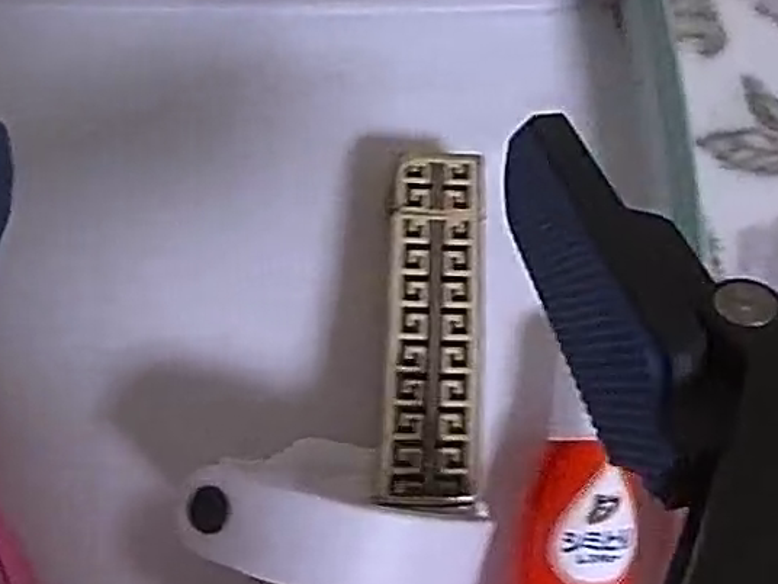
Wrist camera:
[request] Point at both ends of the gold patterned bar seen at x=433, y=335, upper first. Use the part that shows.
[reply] x=437, y=154 and x=423, y=515
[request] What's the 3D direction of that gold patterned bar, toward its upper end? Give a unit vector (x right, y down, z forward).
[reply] x=0.04, y=-0.96, z=0.28
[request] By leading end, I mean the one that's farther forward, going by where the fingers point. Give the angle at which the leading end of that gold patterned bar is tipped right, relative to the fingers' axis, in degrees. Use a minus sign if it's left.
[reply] 8
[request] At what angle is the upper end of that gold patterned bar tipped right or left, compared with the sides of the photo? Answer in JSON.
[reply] {"direction": "right", "degrees": 2}
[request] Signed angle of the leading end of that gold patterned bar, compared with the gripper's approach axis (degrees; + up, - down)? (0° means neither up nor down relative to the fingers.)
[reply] 34
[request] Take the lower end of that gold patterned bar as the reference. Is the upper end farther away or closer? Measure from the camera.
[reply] Farther away.
